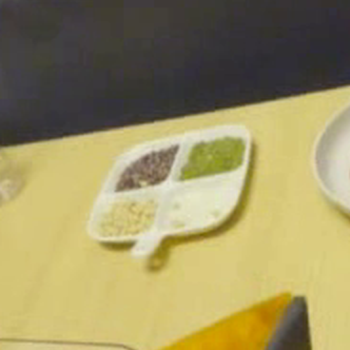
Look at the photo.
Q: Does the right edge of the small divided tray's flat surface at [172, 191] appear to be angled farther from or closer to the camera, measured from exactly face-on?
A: closer
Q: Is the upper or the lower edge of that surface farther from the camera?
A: the upper edge
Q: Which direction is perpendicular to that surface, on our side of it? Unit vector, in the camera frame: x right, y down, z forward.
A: (-0.42, -0.74, -0.53)
